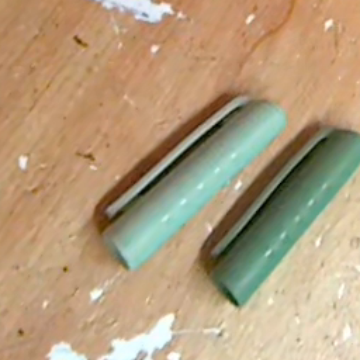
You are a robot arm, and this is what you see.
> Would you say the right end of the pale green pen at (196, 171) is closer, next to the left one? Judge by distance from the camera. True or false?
false
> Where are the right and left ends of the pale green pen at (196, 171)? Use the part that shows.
(275, 101) and (109, 246)
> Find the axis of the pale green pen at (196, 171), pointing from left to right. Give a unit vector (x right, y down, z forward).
x=0.77, y=-0.61, z=0.22
